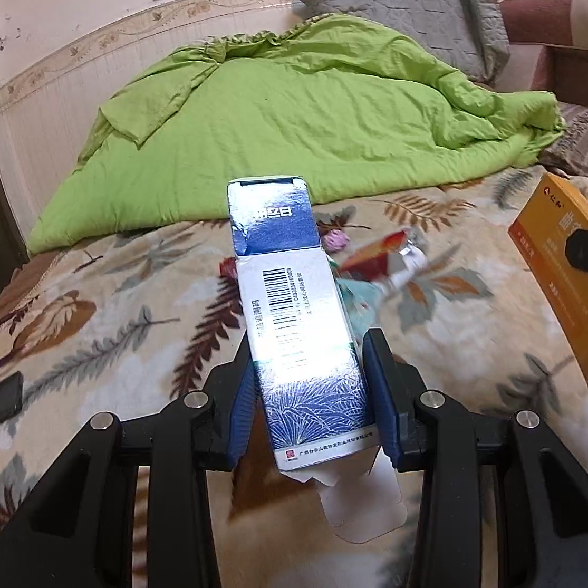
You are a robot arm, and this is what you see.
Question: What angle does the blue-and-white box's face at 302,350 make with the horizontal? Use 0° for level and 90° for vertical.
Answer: 35°

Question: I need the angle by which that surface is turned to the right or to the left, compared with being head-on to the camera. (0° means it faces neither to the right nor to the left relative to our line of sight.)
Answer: 8° to the right

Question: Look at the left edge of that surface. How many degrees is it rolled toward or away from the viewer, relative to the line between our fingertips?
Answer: 9° toward the viewer

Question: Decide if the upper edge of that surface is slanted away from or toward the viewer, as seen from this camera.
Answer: away from the viewer

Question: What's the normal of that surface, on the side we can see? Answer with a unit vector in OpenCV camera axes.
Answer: x=0.11, y=-0.39, z=-0.91

